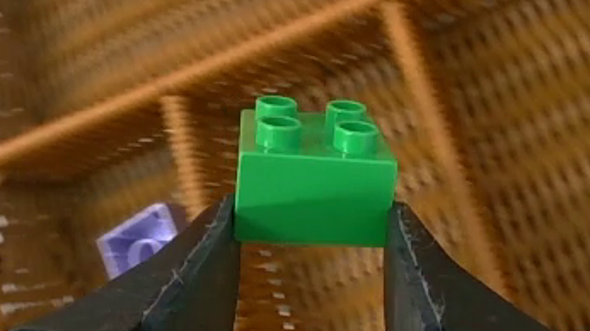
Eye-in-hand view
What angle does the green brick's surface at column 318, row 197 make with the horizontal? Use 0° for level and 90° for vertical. 31 deg
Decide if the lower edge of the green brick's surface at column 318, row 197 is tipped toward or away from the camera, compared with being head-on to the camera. away
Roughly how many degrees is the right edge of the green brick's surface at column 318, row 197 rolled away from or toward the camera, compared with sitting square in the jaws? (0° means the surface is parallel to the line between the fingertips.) away by 6 deg
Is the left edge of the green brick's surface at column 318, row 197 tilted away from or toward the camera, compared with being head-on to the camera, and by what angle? toward by 4 deg
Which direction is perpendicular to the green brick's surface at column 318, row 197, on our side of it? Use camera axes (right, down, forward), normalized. (0.03, 0.30, -0.95)
